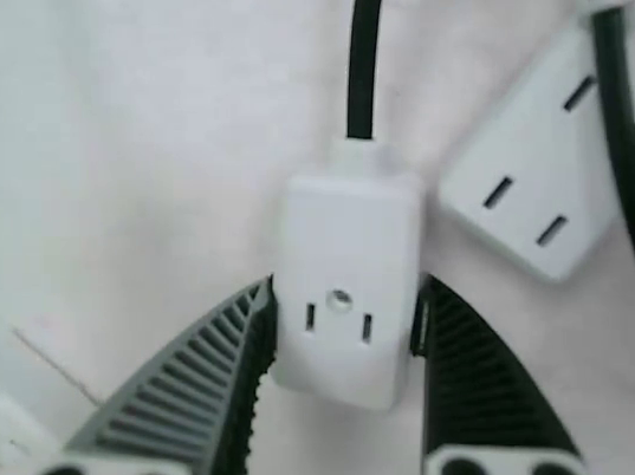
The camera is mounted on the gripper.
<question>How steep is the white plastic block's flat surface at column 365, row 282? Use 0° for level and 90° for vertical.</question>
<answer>8 degrees</answer>
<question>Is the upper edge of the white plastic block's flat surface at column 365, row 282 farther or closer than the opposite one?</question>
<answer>Closer</answer>
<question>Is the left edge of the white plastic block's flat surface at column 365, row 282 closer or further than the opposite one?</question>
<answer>Further</answer>
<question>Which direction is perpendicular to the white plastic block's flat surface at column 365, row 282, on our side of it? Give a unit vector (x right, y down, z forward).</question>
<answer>[-0.26, 0.20, -0.94]</answer>
